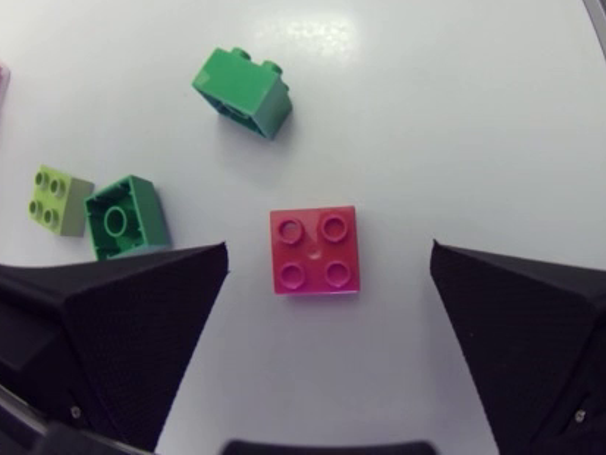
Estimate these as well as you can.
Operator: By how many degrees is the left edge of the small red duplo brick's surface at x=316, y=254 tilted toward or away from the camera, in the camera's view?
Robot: Away by 7°
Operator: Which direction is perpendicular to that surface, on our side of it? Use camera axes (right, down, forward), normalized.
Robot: (-0.16, -0.05, -0.99)
